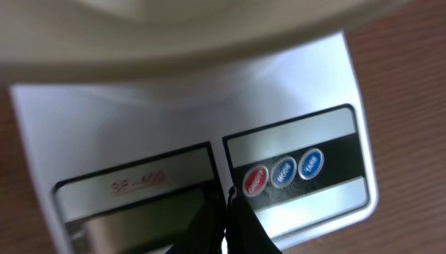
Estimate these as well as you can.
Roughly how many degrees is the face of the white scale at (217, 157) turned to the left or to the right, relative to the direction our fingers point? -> 10° right.
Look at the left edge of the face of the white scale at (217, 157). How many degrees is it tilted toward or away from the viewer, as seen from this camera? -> 7° toward.
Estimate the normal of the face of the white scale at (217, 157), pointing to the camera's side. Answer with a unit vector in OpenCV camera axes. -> [0.14, 0.06, -0.99]
